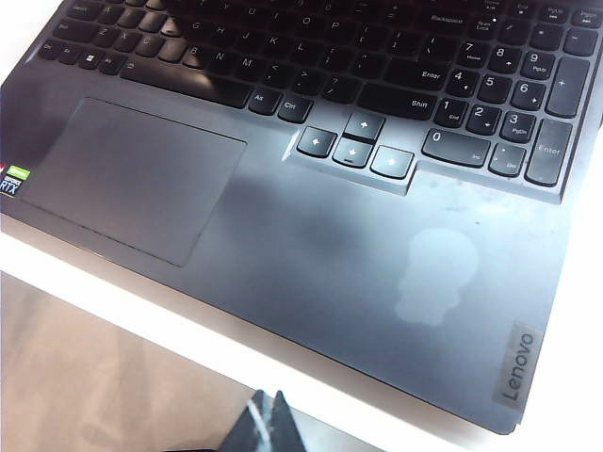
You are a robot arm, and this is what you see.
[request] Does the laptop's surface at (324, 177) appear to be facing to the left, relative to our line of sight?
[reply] yep
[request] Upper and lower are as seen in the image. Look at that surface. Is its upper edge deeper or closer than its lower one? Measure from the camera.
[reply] deeper
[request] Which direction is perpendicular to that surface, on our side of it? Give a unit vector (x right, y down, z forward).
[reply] (-0.22, -0.36, -0.91)
